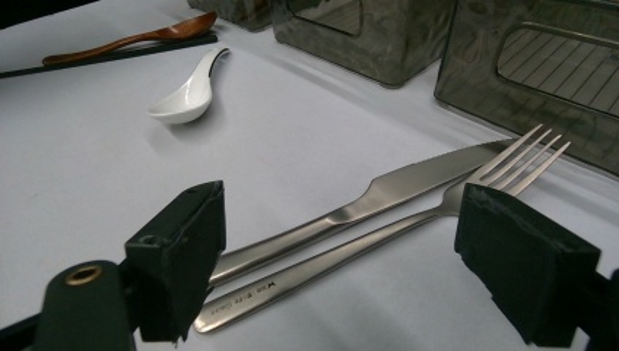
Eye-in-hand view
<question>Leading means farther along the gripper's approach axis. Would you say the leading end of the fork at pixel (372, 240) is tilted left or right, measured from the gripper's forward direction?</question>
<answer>Right</answer>
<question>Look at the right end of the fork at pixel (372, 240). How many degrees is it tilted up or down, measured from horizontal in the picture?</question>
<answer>Up by 26°</answer>
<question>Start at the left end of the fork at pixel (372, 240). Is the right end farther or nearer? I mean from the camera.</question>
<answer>Farther</answer>
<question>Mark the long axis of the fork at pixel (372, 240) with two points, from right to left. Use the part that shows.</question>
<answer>(568, 142) and (194, 326)</answer>
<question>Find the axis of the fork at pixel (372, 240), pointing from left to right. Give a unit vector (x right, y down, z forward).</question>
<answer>(0.90, -0.38, 0.20)</answer>
